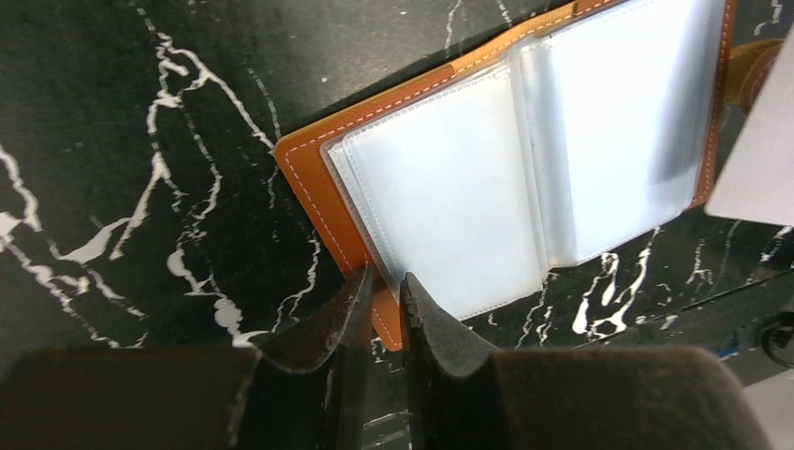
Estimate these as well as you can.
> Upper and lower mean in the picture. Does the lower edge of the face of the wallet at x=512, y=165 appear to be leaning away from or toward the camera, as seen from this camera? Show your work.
Normal (right, down, forward): (0.24, 0.48, -0.85)
Result: Away from the camera.
